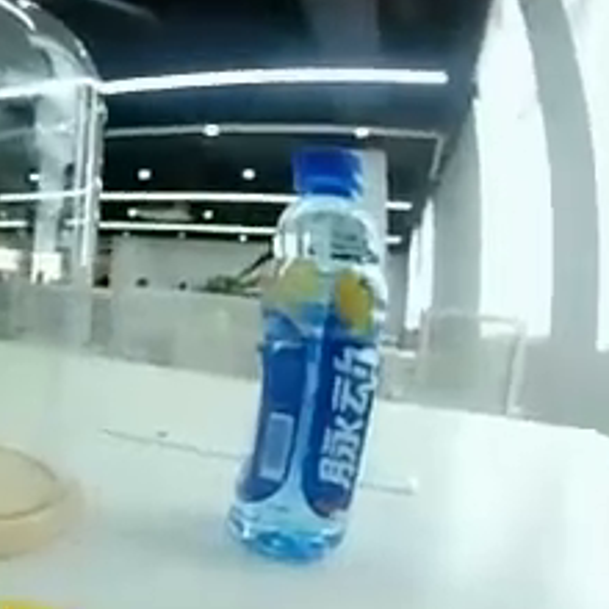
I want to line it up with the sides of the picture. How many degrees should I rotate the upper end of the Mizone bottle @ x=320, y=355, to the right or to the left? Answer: Turn it left by 7°
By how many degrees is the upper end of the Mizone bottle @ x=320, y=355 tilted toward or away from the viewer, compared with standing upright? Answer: Away by 2°
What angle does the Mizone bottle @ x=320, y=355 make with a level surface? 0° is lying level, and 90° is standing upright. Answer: 88°
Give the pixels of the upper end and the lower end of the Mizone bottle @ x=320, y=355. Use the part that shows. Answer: x=330, y=147 and x=277, y=560
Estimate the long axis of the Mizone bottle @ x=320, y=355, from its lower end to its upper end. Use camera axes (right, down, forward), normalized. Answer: x=0.10, y=-0.99, z=0.05
